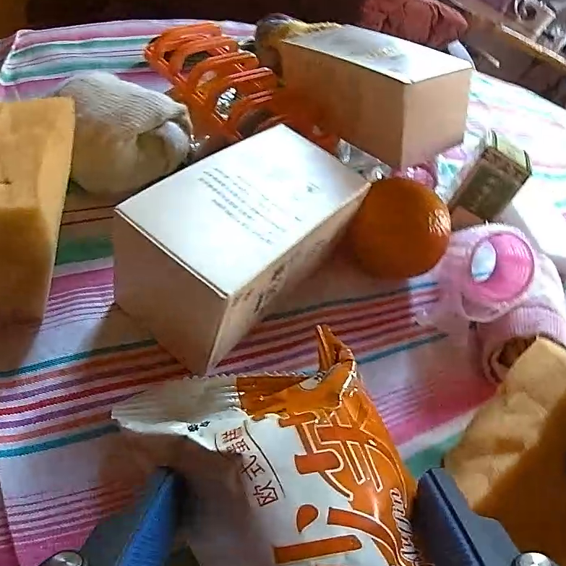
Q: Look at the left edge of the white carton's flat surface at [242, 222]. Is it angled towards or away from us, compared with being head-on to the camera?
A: Towards us
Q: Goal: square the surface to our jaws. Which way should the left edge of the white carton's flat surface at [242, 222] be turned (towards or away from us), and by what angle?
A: Turn it 18° away from us
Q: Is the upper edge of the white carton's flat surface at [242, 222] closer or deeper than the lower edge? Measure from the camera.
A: Deeper
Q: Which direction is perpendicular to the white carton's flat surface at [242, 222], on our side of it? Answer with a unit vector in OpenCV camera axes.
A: [0.31, -0.60, -0.74]
